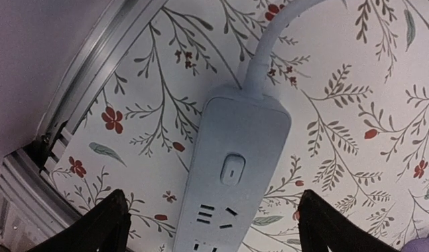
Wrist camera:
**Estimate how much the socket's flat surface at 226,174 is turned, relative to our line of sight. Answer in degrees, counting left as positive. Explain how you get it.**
Normal (right, down, forward): [-0.07, 0.38, -0.92]
Result: 2

